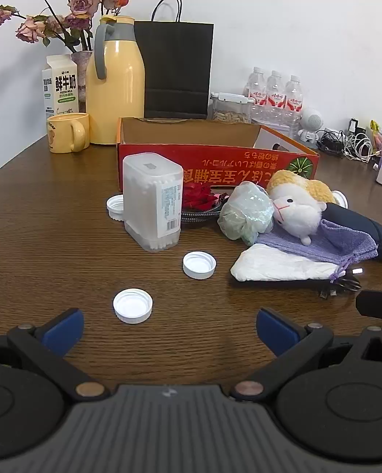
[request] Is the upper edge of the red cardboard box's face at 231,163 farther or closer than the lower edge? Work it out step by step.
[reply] Normal (right, down, forward): [0.22, 0.59, -0.78]
Result: Closer
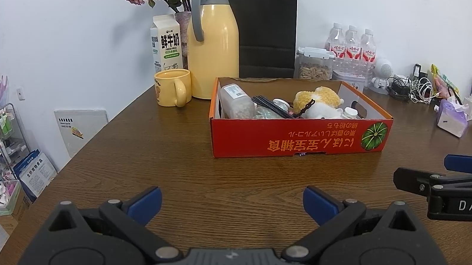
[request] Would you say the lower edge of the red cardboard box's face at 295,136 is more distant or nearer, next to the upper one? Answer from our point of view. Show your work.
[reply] Normal (right, down, forward): [0.04, 0.54, -0.84]
Result: More distant
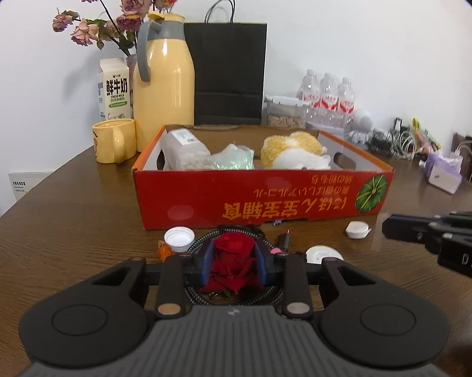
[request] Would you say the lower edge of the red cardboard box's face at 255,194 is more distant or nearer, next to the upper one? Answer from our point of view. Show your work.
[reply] Normal (right, down, forward): [0.17, 0.51, -0.84]
Result: More distant
